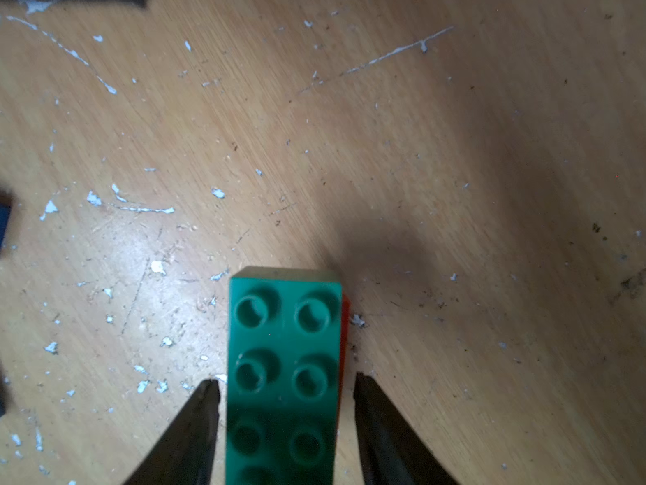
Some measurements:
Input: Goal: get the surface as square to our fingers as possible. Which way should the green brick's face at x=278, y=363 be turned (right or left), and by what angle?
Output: Turn it right by 2°.
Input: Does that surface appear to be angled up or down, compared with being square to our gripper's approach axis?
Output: Up.
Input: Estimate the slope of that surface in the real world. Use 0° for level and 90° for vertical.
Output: 4°.
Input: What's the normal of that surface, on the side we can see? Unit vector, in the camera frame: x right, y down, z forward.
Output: [0.13, 0.05, -0.99]
